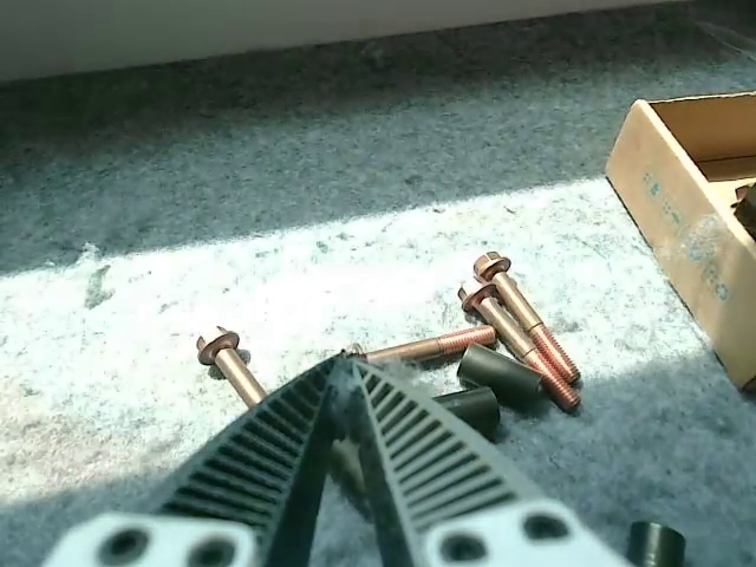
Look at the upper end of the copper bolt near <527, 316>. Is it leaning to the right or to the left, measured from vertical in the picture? Left.
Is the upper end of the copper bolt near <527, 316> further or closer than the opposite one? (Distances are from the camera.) Further.
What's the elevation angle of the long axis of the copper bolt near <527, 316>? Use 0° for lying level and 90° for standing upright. 5°.
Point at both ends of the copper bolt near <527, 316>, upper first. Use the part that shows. <482, 255> and <575, 381>
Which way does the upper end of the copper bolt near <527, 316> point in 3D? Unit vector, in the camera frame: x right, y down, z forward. x=-0.44, y=-0.76, z=0.48
